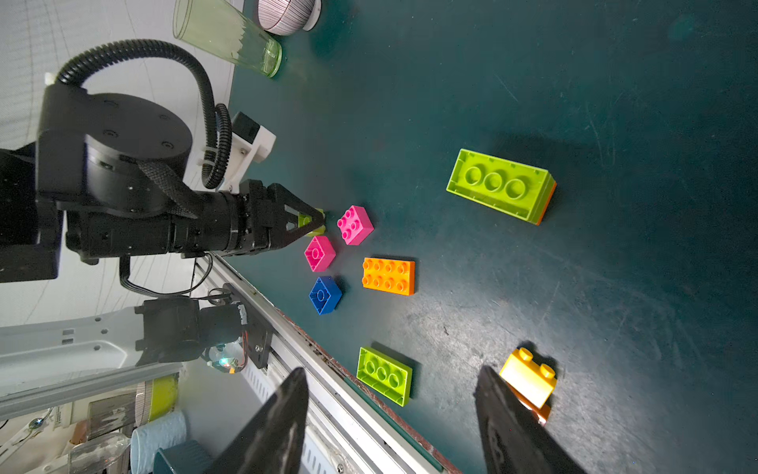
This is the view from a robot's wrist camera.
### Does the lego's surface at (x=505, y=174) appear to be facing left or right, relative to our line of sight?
Left

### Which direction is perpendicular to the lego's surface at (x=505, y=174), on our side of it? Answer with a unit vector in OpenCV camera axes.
x=-0.62, y=0.00, z=-0.78

